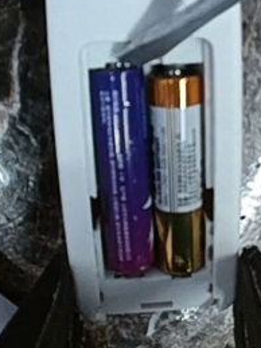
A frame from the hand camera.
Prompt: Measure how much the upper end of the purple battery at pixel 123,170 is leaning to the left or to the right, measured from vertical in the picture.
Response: 4 degrees left

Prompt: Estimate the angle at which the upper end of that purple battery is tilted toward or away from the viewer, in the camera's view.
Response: 23 degrees toward

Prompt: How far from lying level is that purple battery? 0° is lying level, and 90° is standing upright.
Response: 3 degrees

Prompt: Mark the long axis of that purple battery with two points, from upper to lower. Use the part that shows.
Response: 116,64 and 131,276

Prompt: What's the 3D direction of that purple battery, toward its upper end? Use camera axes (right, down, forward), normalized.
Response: x=-0.06, y=-0.92, z=-0.38

